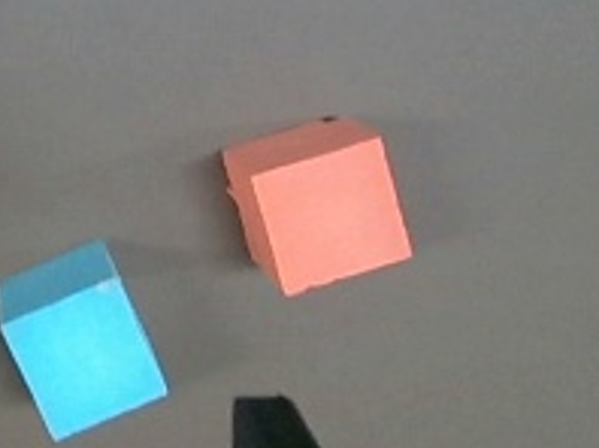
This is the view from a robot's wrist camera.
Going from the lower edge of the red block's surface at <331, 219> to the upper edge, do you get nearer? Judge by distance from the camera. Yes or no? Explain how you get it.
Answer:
Normal (right, down, forward): (0.26, 0.27, -0.93)
Result: yes
